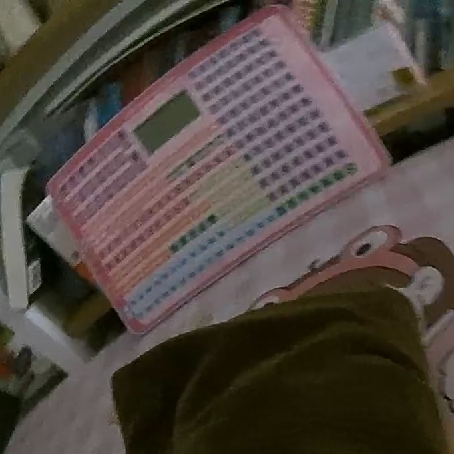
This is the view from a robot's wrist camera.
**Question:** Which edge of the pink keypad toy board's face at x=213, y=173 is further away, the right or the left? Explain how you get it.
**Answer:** Normal (right, down, forward): (-0.33, 0.03, -0.95)
Result: Left

